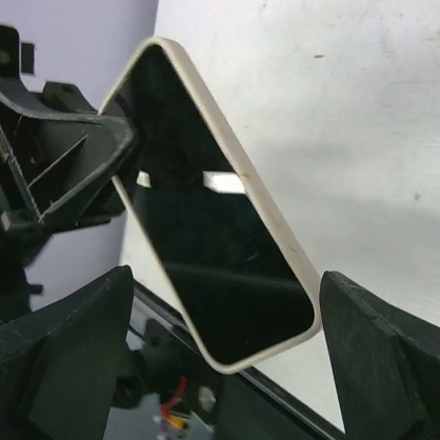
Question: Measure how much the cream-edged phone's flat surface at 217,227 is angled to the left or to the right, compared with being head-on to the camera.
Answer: Left by 44°

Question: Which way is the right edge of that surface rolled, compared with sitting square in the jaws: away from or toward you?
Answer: Toward

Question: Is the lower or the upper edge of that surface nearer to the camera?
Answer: Upper

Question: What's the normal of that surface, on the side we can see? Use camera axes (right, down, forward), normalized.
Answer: (-0.67, 0.16, -0.72)

